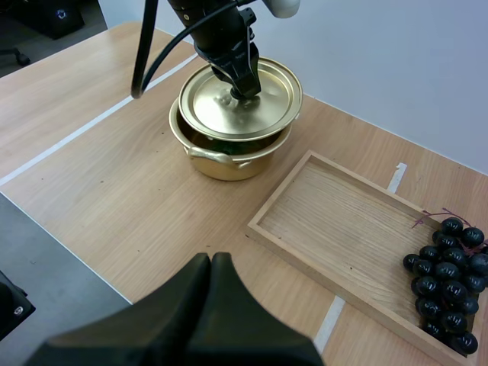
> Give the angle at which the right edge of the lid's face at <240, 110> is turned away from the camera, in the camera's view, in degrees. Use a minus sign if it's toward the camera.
-4
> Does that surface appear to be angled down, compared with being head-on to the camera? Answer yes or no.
No.
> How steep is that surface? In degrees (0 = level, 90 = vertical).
8°.
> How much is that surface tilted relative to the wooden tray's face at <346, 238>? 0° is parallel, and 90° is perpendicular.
7°.
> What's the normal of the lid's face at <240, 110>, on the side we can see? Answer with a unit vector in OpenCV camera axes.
(-0.04, -0.52, -0.85)
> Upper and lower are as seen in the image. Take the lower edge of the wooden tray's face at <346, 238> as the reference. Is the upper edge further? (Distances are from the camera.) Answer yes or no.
Yes.
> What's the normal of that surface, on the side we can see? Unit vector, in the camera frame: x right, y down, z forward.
(0.05, -0.60, -0.80)
